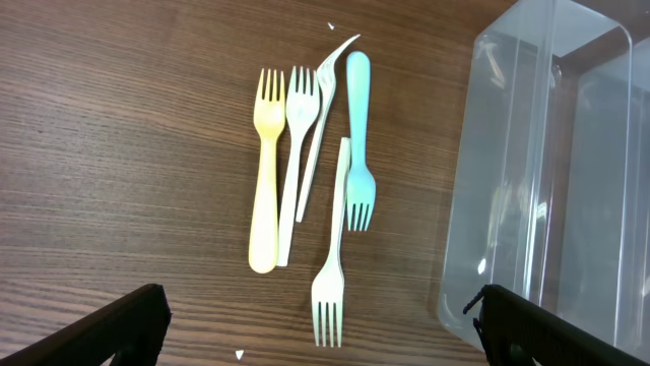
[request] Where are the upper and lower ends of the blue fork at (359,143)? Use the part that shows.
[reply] (356,51) and (362,230)
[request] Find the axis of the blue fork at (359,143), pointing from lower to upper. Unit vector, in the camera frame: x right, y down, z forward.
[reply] x=-0.01, y=-0.99, z=0.17
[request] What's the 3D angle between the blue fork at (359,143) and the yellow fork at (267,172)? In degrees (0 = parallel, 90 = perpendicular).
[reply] 3°
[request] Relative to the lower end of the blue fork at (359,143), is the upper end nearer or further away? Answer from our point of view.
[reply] further away
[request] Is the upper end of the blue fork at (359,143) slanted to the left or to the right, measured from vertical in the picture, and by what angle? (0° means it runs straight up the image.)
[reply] 2° left
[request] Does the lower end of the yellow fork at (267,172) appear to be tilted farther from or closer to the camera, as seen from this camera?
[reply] closer
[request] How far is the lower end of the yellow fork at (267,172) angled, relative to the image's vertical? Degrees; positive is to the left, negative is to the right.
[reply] 3
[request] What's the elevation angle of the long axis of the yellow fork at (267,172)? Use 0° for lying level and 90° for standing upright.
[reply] 1°
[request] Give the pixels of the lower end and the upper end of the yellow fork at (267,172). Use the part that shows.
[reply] (262,273) and (272,69)
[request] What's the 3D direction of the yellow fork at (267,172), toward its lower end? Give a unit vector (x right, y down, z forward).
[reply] x=-0.02, y=0.99, z=-0.15
